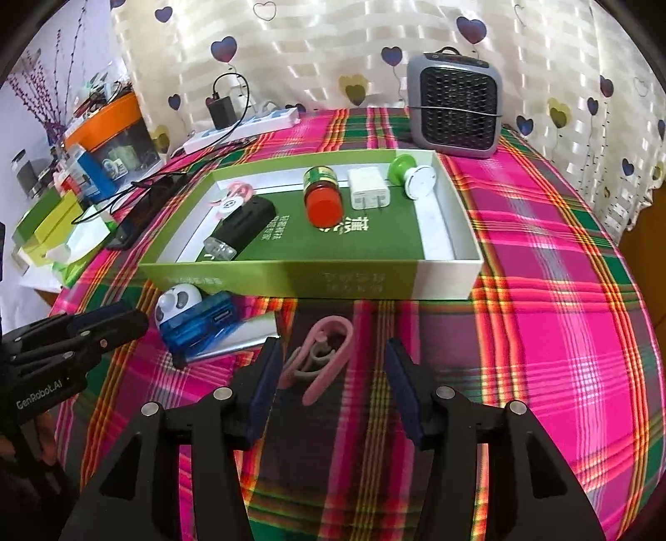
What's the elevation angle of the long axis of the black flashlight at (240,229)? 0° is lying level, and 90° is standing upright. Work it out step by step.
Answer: Ends: right (271,201); left (210,259)
Axis, left to right (right, down, forward): (0.49, -0.70, 0.52)
Up: (-0.13, -0.65, -0.75)
Result: 0°
